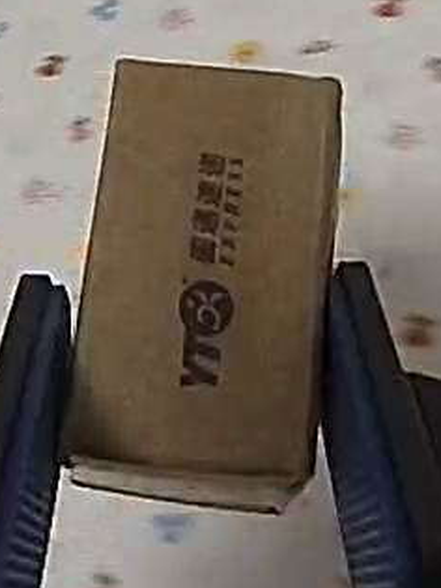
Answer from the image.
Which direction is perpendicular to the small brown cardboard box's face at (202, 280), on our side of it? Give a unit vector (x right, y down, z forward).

[-0.02, -0.31, -0.95]

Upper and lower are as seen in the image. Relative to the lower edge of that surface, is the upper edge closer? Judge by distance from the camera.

No

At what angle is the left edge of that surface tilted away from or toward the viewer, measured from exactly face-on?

Away by 2 deg

